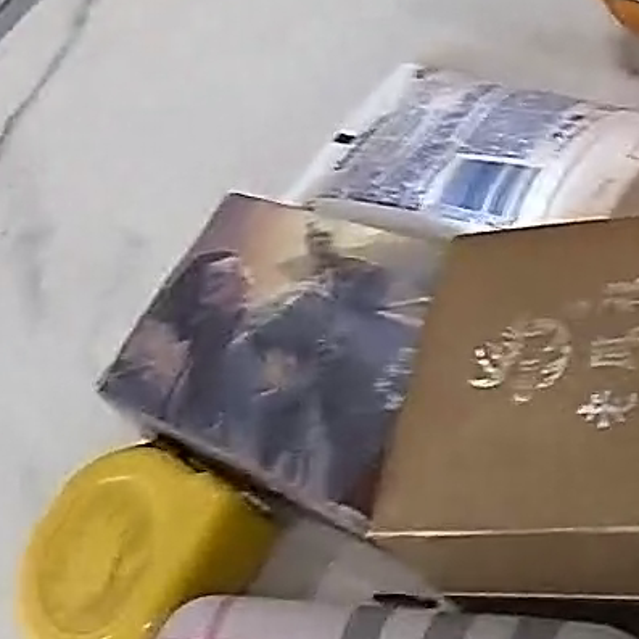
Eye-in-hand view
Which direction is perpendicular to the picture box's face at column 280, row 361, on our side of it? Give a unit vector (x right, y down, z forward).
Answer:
[-0.51, -0.55, -0.66]
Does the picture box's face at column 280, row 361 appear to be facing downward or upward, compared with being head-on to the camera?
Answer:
upward
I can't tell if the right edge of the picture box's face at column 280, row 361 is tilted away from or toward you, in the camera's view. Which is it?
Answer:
toward me
